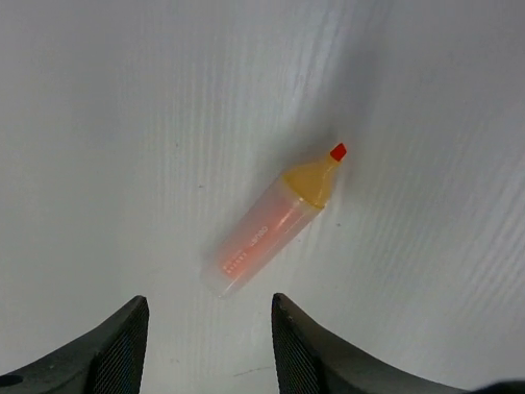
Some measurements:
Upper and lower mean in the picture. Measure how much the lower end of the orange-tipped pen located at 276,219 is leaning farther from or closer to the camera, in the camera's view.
Farther by 29 deg
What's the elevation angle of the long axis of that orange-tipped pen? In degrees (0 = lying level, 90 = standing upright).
2 deg
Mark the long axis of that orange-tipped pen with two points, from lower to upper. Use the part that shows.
212,287 and 345,145
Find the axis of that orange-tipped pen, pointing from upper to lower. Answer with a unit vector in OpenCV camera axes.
(-0.58, 0.68, 0.45)
